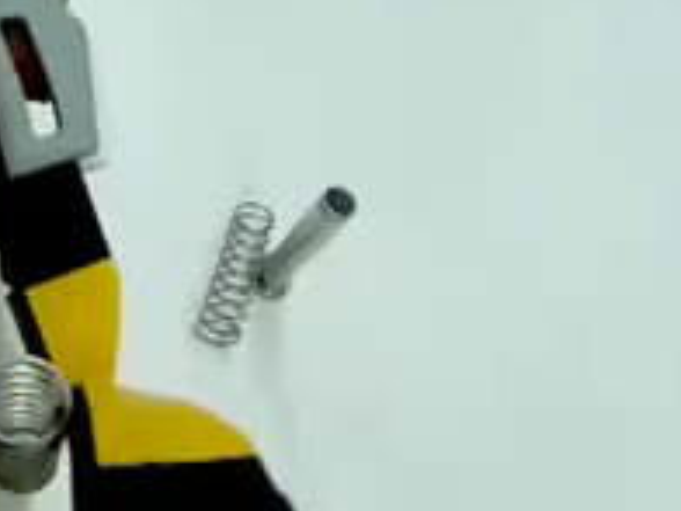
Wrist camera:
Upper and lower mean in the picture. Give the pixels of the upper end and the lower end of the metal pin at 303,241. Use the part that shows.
347,190 and 258,290

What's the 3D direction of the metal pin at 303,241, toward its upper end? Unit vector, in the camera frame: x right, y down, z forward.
x=0.43, y=-0.42, z=-0.80

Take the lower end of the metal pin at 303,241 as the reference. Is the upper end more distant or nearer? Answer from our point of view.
Nearer

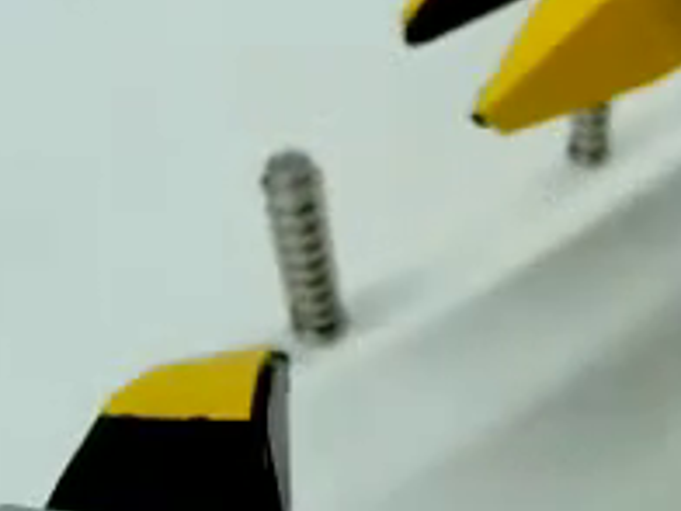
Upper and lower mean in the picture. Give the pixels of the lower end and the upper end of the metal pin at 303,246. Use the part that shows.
321,341 and 286,150

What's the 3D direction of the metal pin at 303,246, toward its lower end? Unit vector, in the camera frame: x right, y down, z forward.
x=0.10, y=0.73, z=0.68

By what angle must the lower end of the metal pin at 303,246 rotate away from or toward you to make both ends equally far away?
Turn it toward me by 43 degrees

